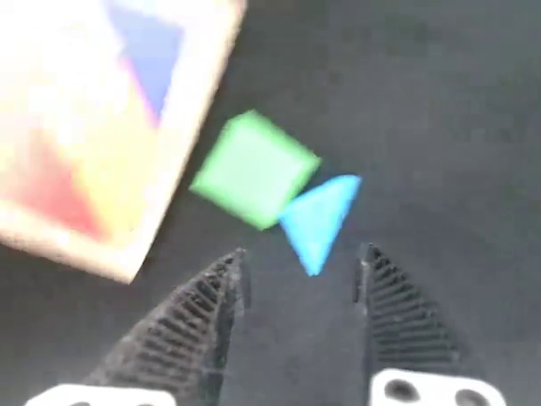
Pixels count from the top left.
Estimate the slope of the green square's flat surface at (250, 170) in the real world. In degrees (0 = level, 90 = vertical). 1 deg
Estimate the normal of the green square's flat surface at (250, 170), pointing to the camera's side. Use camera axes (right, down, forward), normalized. [0.09, 0.21, -0.97]
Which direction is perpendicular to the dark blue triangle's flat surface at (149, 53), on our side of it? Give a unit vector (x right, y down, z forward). [0.12, 0.16, -0.98]
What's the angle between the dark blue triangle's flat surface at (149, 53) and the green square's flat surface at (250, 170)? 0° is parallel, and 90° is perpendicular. 3 deg
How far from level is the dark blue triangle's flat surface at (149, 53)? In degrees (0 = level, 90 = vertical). 4 deg
